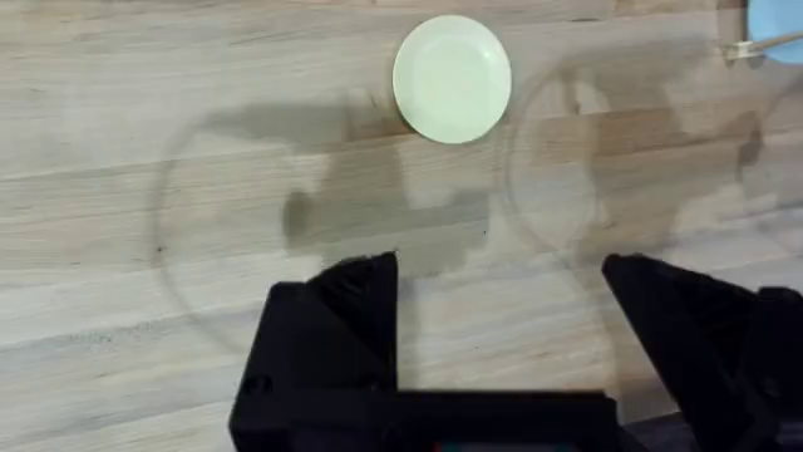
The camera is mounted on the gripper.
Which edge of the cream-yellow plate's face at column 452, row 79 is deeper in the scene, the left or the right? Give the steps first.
Normal (right, down, forward): [0.19, 0.13, -0.97]
Result: the right edge

